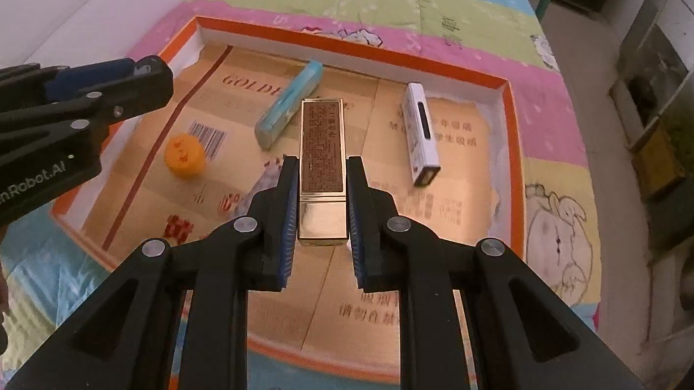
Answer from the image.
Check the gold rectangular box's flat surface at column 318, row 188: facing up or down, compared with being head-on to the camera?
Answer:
Up
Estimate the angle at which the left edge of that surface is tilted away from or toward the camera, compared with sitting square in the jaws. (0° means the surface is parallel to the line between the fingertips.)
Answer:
2° away
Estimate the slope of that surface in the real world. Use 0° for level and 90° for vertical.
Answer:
10°
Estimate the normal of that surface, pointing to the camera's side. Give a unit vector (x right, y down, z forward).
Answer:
x=0.04, y=-0.23, z=-0.97
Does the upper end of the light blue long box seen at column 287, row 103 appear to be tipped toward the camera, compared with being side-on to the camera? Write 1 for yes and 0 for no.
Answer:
0
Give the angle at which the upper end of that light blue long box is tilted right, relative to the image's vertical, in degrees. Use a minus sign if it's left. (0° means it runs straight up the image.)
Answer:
37
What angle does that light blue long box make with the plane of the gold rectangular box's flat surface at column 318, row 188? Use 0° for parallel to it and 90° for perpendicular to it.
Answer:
12°
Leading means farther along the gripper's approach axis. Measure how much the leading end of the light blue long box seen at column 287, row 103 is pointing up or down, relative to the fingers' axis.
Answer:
29° up
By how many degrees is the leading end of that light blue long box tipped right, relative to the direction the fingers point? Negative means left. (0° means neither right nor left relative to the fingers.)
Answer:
28
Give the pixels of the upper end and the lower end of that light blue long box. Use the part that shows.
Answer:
column 319, row 61 and column 256, row 145
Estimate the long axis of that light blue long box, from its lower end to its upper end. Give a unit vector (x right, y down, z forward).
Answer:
x=0.38, y=-0.82, z=0.43
